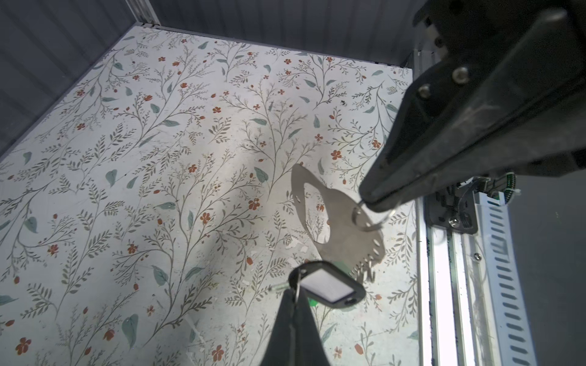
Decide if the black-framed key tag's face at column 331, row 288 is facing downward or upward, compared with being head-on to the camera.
Downward
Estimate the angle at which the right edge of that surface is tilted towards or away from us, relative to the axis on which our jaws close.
Away from us by 2 degrees
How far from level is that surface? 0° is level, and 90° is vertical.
62 degrees
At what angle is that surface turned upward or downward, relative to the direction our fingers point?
Downward by 8 degrees
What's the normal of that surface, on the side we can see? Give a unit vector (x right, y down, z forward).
x=0.05, y=0.57, z=-0.82
